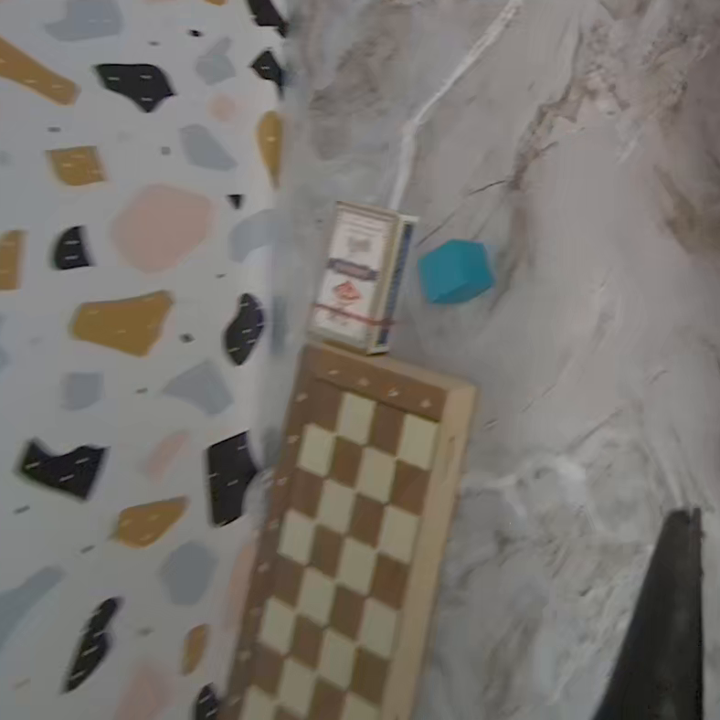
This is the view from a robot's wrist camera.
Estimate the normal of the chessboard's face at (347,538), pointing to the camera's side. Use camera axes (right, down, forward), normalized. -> [-0.73, 0.05, -0.68]
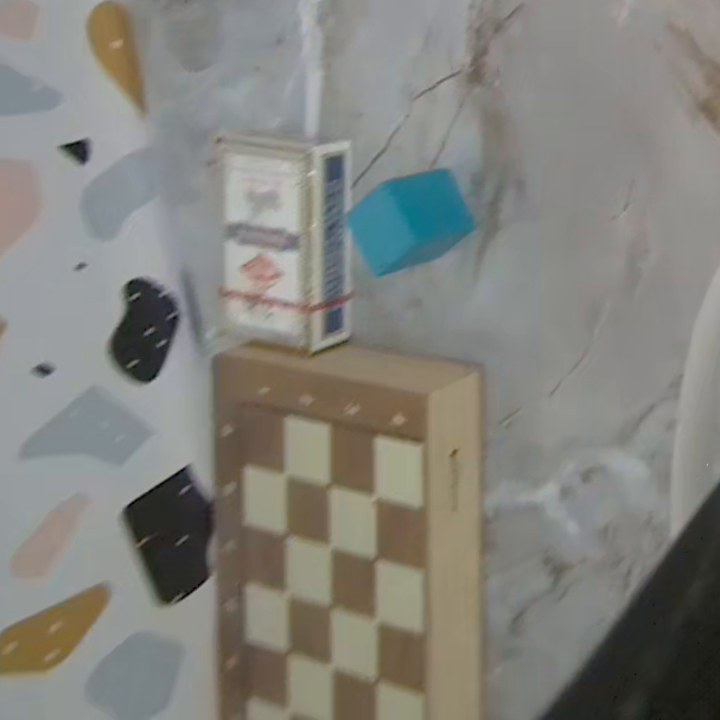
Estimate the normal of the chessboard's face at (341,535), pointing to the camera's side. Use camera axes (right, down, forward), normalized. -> [-0.76, 0.29, -0.59]
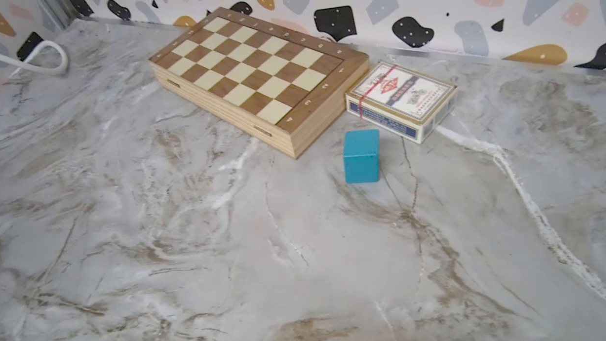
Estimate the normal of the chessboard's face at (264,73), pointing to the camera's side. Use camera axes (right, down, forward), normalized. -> [-0.20, -0.71, -0.67]
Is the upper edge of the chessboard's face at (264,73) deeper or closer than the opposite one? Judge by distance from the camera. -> deeper
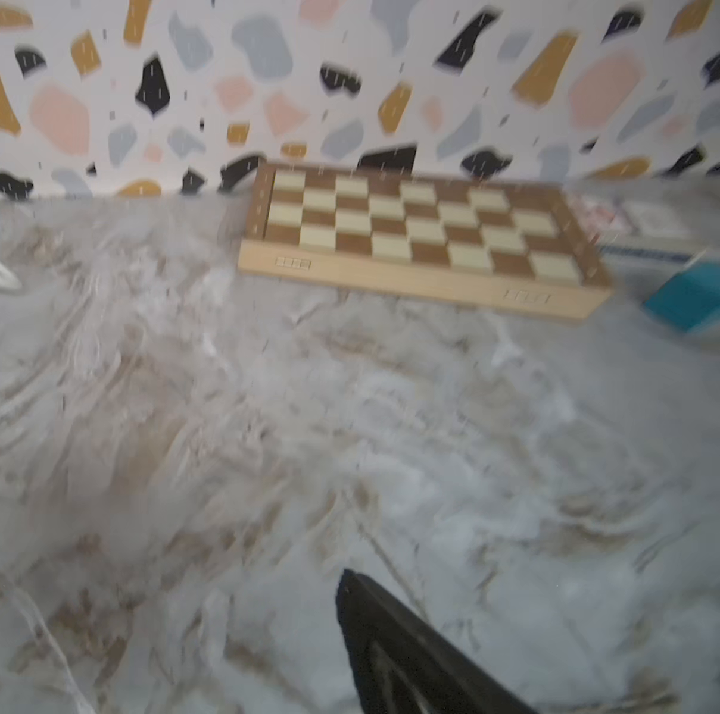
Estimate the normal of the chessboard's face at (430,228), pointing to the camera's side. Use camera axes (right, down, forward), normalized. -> [0.34, -0.61, -0.72]
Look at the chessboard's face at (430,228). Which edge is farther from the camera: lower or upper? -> upper
